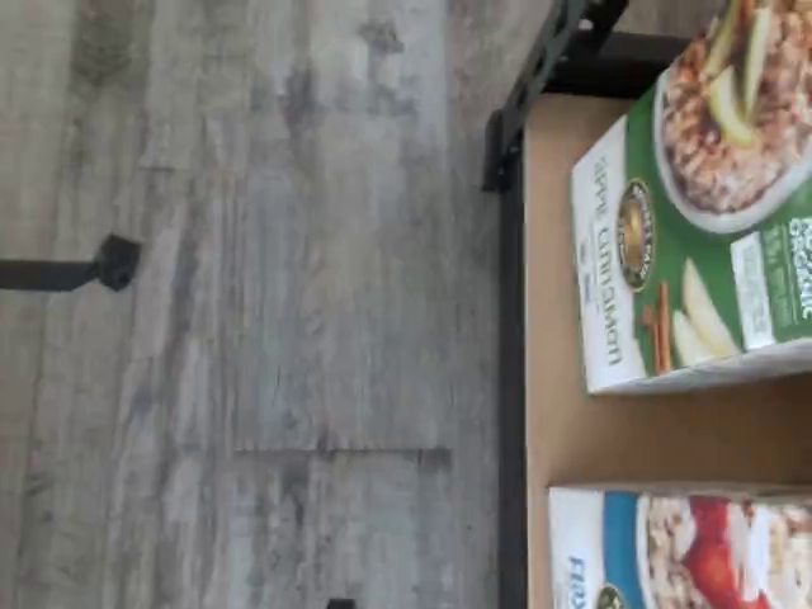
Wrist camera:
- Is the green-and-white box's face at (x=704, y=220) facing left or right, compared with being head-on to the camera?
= left
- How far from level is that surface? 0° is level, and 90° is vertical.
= 86 degrees
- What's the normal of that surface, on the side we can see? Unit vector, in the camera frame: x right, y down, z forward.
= [-0.99, 0.00, -0.15]
